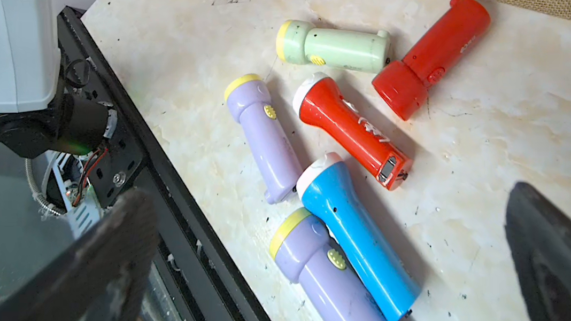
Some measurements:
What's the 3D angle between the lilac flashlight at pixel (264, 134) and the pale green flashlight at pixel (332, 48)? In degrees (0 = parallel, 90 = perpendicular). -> 42 degrees.
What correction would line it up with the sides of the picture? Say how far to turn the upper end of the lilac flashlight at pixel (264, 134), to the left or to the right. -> Turn it 23 degrees right.
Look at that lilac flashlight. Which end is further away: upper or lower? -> Upper.
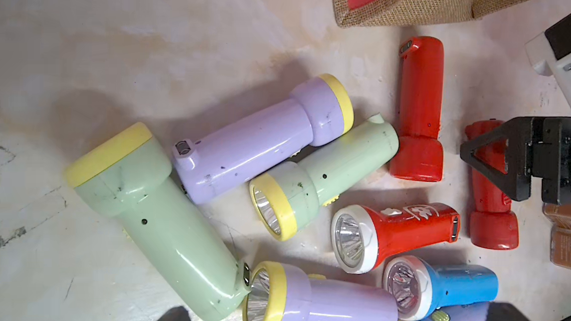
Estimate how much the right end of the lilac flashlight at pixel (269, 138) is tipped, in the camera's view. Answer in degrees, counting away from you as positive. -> 14
